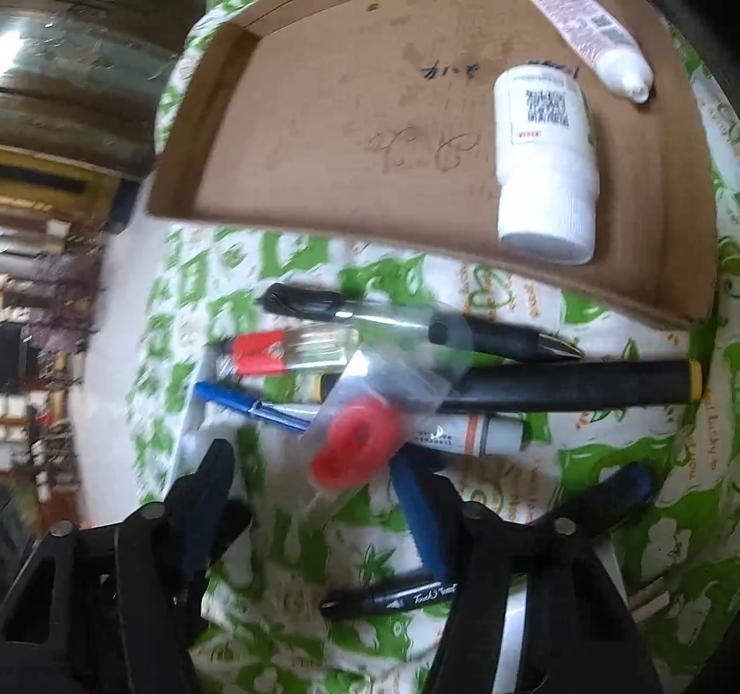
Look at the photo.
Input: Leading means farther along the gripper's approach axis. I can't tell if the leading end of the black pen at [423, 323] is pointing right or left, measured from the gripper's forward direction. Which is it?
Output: Left.
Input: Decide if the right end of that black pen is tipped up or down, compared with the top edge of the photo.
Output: Down.
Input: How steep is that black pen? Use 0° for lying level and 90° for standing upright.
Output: 5°.
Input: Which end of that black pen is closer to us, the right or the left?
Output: The right end.
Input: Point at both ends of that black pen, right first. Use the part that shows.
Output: [581, 359] and [260, 297]
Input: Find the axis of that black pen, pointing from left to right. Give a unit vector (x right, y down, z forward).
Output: (0.88, 0.20, -0.42)
